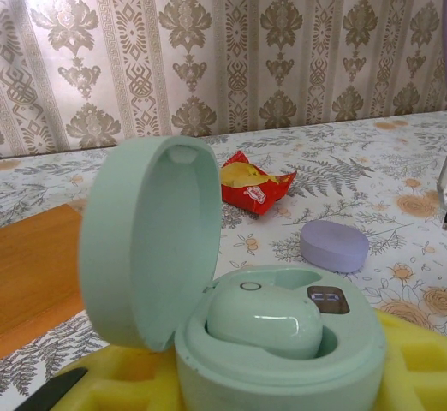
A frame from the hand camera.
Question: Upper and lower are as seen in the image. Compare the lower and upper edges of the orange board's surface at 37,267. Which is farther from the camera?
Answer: Upper.

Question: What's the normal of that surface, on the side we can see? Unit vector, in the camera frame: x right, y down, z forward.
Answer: [-0.03, -0.83, -0.56]

